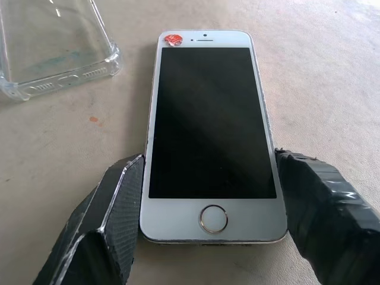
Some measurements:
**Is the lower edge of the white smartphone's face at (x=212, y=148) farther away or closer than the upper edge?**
Closer.

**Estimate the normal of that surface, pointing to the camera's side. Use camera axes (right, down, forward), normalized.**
[0.01, -0.51, -0.86]

